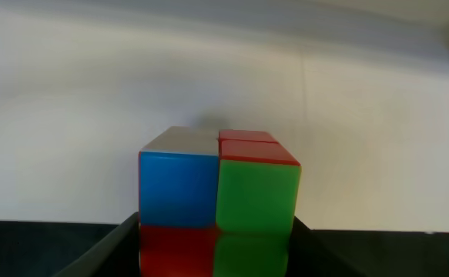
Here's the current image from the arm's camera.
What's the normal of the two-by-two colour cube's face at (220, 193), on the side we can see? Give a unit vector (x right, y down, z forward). x=0.01, y=0.16, z=-0.99
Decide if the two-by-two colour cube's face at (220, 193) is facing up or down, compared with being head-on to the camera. down
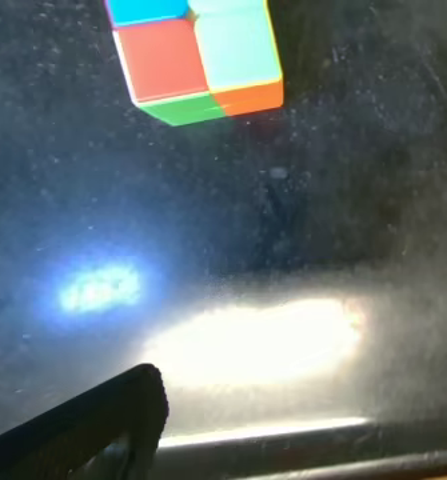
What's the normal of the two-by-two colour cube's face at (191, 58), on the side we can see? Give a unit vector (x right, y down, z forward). x=-0.14, y=0.09, z=-0.99
